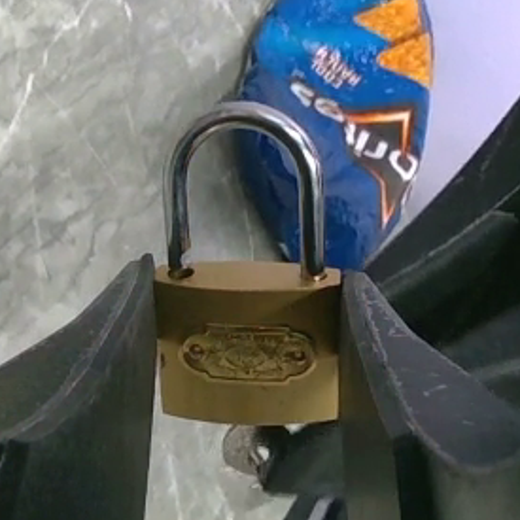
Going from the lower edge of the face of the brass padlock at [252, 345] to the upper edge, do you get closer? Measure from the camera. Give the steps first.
Normal (right, down, forward): [-0.08, 0.40, -0.91]
Result: Yes.
